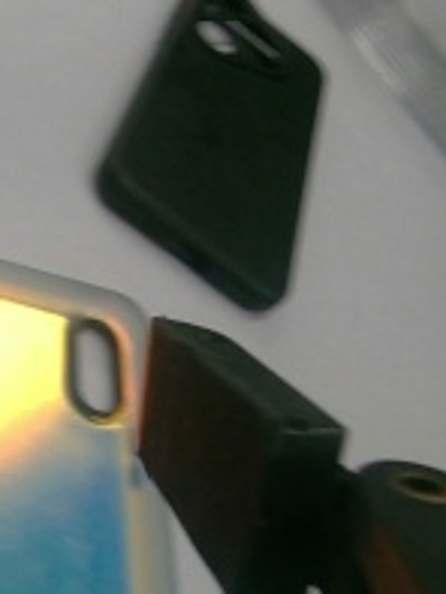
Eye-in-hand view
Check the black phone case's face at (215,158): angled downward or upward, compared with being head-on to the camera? Up
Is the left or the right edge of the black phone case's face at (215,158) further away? Right
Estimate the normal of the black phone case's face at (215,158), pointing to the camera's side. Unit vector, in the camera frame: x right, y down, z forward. x=0.68, y=-0.45, z=-0.58
